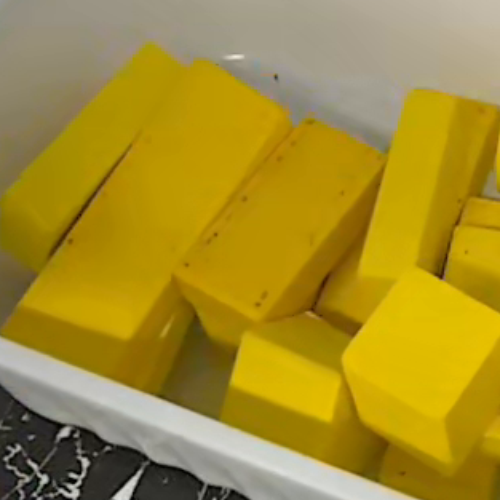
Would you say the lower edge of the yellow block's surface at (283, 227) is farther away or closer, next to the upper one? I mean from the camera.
Closer
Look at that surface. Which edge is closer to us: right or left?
The right edge
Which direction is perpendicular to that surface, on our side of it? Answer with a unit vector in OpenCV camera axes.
[-0.15, -0.53, -0.83]
